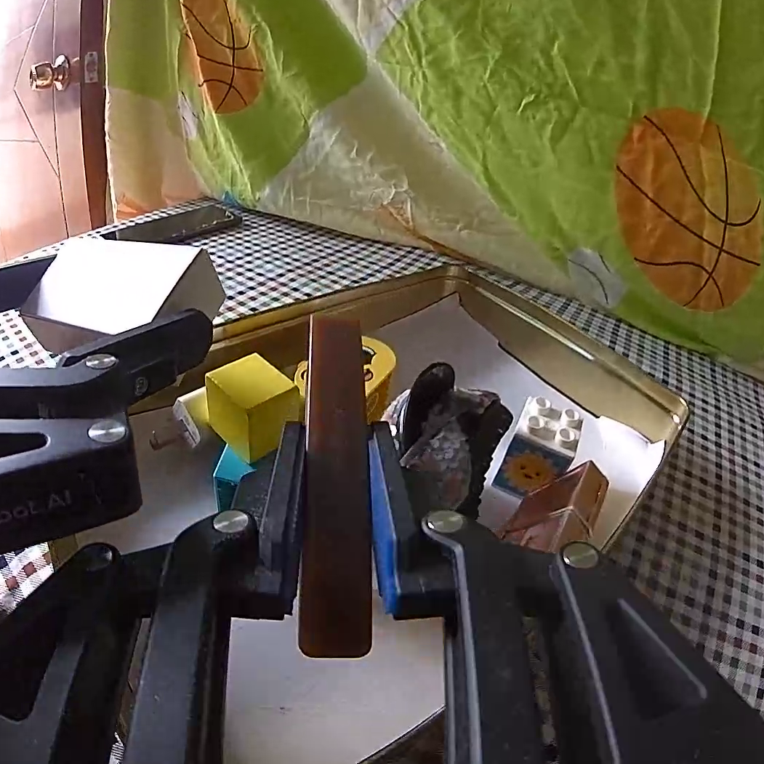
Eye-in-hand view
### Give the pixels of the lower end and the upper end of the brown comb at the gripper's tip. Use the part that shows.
(338, 657) and (333, 315)

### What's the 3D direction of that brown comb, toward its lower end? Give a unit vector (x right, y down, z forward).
x=0.08, y=0.83, z=-0.55

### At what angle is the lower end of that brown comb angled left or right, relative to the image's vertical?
1 degree right

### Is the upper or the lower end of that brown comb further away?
the upper end

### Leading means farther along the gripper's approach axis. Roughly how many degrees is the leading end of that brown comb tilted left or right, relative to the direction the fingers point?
1 degree left

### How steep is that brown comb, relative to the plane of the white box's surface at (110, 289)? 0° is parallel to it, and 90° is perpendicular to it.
4 degrees

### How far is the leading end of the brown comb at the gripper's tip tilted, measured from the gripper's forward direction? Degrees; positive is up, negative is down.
34

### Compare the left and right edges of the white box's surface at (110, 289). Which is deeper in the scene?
the left edge

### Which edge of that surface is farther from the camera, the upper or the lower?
the upper edge

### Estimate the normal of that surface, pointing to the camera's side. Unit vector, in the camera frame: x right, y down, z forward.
x=-0.09, y=-0.49, z=-0.87

